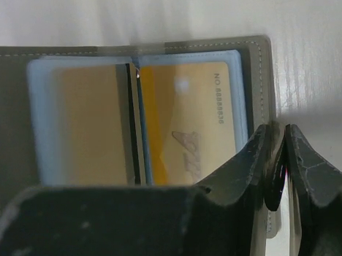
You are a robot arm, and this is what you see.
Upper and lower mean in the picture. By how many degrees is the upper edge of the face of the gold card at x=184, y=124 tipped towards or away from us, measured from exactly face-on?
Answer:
15° towards.
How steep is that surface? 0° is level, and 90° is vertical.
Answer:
2°.
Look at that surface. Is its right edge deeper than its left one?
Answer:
No.
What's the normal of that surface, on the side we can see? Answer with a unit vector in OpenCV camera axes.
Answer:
x=-0.57, y=0.23, z=-0.79
